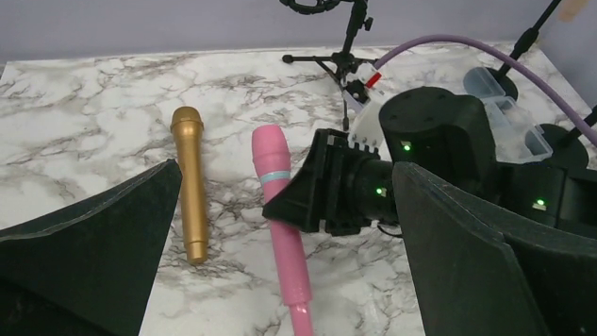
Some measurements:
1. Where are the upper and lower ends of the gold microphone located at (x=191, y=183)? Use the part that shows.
(x=185, y=106) and (x=198, y=264)
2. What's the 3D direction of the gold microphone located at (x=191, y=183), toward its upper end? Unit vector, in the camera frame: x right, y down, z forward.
(-0.22, -0.89, 0.41)
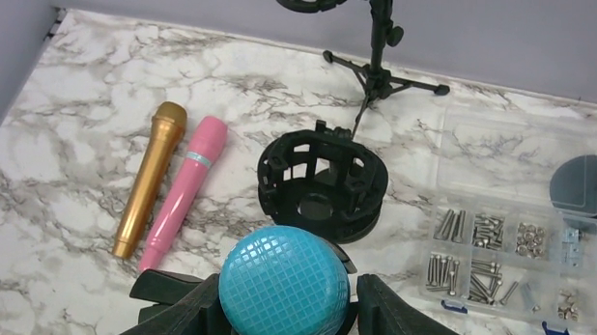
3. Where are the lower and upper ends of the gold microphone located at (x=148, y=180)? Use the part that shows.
(x=121, y=258) and (x=176, y=104)
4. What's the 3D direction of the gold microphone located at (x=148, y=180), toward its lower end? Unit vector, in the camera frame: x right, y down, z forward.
(-0.25, 0.90, -0.35)
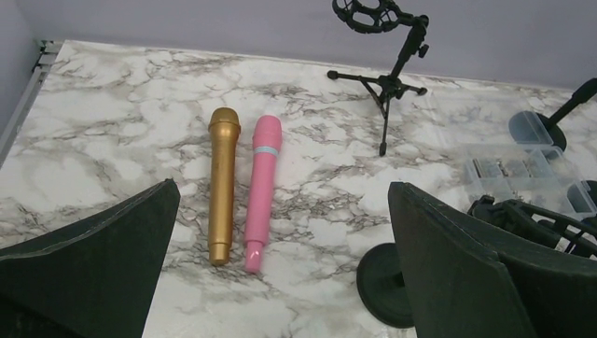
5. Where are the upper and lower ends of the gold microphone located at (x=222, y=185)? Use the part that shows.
(x=226, y=107) and (x=218, y=265)
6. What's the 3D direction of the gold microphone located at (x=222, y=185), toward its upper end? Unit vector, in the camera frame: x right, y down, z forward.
(-0.06, -0.89, 0.45)
